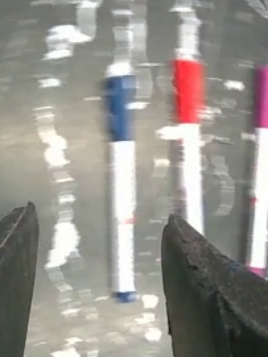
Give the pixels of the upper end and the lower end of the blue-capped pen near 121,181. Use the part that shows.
118,62 and 124,302

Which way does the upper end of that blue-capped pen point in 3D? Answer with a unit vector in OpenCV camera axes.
(-0.02, -1.00, -0.06)

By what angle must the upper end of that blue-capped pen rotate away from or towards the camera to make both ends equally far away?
turn it 4° away from the camera

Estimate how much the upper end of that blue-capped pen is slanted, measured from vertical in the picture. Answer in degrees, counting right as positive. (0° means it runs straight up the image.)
-1

